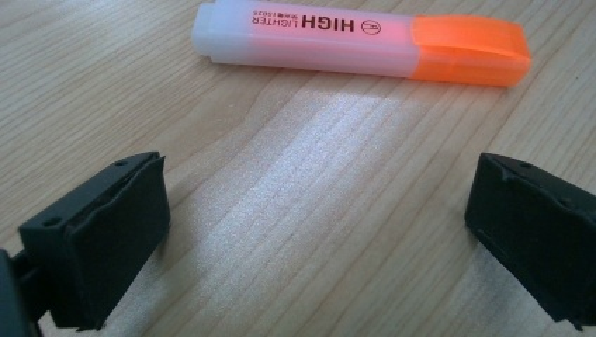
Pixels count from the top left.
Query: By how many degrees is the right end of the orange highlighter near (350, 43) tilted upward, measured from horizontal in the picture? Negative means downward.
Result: -4
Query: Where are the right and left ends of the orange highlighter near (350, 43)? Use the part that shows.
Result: (532, 56) and (191, 32)
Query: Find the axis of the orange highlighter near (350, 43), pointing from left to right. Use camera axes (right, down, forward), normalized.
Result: (1.00, 0.07, 0.00)
